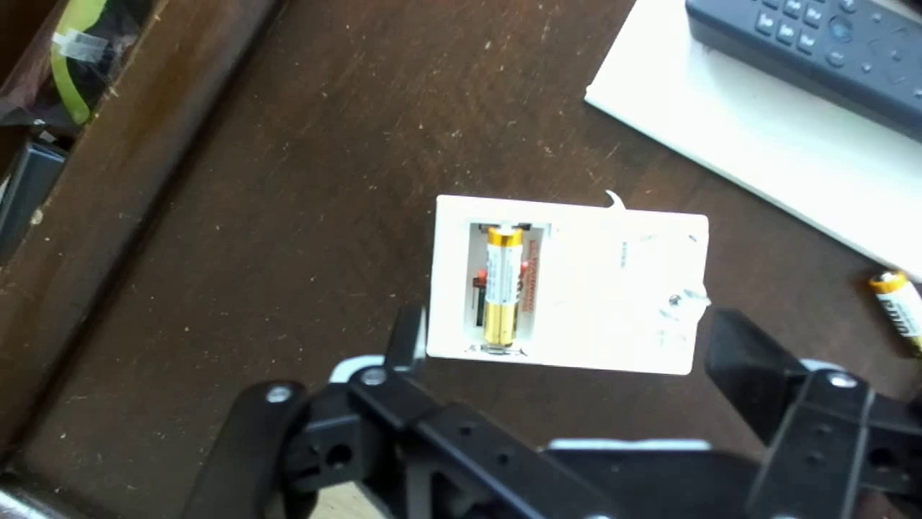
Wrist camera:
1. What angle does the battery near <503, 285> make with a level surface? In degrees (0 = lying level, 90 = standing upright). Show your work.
Ends: lower <501, 346>; upper <504, 225>
Axis, upper to lower (right, down, forward): x=-0.01, y=0.96, z=0.28
Up: x=0.01, y=0.08, z=-1.00
Result: 12°.
